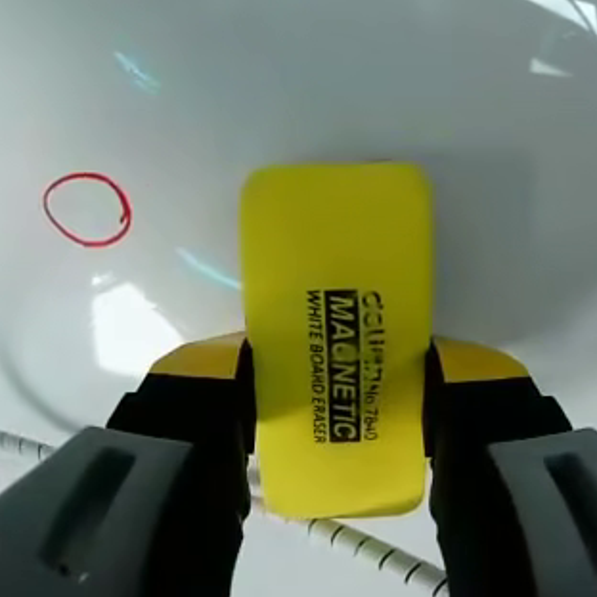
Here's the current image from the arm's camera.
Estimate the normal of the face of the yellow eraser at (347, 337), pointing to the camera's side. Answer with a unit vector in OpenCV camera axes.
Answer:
[-0.09, 0.17, -0.98]
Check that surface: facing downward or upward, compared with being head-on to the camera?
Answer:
downward
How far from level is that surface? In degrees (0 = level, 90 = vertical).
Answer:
2°
